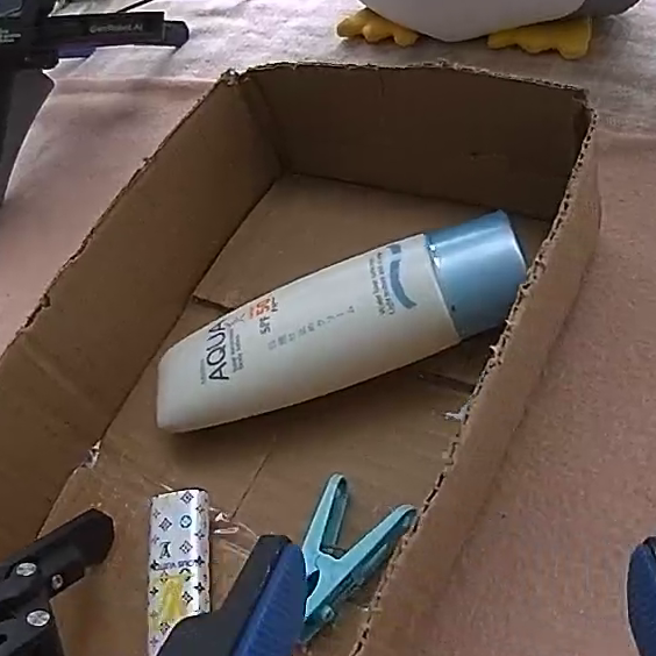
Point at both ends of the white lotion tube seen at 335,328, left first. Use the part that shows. 151,406 and 522,253
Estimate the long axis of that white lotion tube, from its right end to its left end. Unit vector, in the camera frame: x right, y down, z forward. (-0.90, 0.37, 0.24)
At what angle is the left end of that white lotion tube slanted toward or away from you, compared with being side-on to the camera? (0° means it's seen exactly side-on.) away by 14 degrees
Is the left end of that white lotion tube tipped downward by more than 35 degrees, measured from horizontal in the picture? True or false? false
